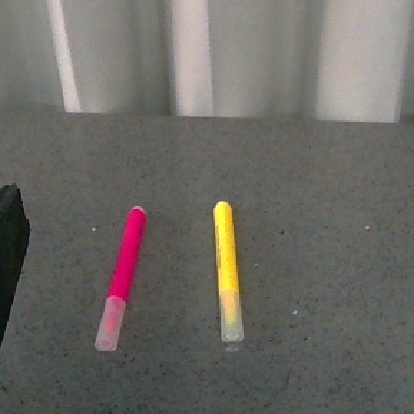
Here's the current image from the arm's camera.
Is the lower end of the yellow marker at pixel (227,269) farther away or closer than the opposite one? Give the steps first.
Ends: lower (232,342); upper (222,201)
Axis, upper to lower (right, down, forward): [0.03, 0.70, -0.71]
Result: Closer
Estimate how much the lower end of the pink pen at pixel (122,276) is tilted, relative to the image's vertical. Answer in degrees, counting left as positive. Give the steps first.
Ends: lower (104,351); upper (140,207)
Result: 14
